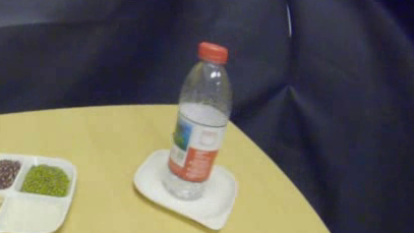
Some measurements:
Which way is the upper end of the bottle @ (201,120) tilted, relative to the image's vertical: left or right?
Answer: right
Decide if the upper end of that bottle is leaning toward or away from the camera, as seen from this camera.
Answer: toward
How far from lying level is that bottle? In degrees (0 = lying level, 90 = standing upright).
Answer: 83°
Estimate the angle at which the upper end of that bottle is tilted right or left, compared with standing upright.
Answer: right by 1°
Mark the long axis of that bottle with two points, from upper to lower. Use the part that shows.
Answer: (212,43) and (179,198)
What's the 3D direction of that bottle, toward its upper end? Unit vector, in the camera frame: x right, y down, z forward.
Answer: x=0.25, y=-0.94, z=-0.25
